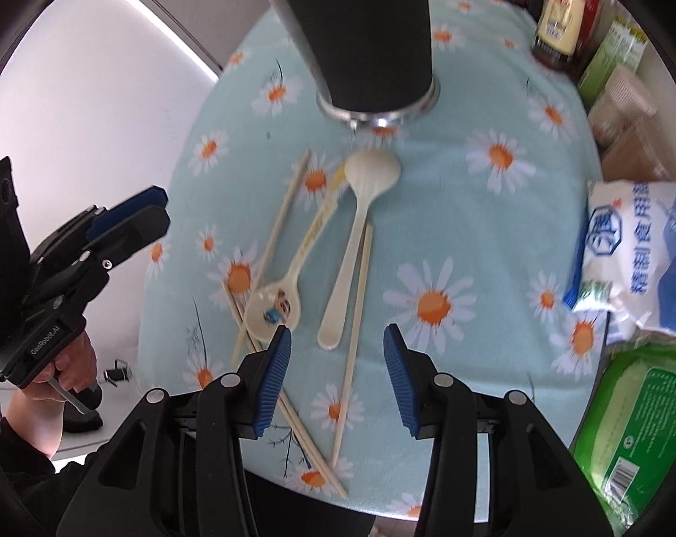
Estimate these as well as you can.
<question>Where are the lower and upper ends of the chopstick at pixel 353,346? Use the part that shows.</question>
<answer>332,467 and 369,223</answer>
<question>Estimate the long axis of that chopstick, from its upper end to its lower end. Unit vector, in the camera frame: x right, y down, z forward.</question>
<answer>[-0.13, 0.99, -0.09]</answer>
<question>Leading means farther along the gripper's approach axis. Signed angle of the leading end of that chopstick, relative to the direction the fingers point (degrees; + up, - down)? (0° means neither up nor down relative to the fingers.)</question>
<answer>70</answer>
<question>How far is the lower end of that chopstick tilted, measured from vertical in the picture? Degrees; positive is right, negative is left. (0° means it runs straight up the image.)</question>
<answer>-9</answer>
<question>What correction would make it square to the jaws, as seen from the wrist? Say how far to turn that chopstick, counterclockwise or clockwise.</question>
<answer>Turn it 8° counterclockwise</answer>
